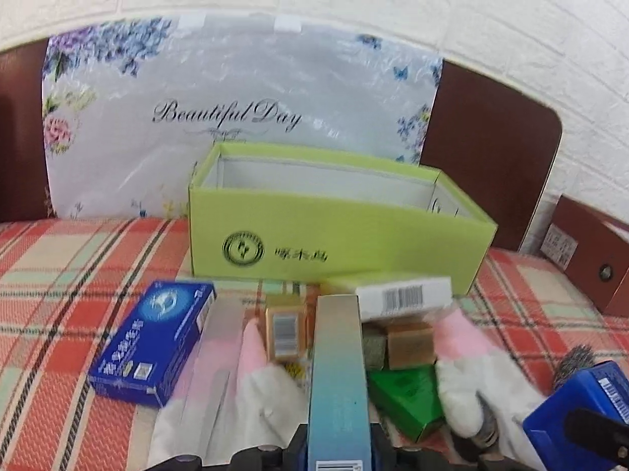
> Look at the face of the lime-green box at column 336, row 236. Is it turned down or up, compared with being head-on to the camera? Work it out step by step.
Normal (right, down, forward): x=0.07, y=0.48, z=-0.87
Result: down
